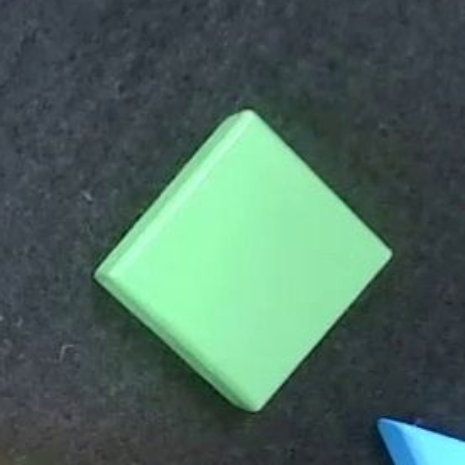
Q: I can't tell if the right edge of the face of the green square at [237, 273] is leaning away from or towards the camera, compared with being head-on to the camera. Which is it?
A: away
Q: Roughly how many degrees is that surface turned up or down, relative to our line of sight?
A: 0°
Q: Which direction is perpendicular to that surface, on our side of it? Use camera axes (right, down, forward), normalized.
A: (0.42, -0.05, -0.91)
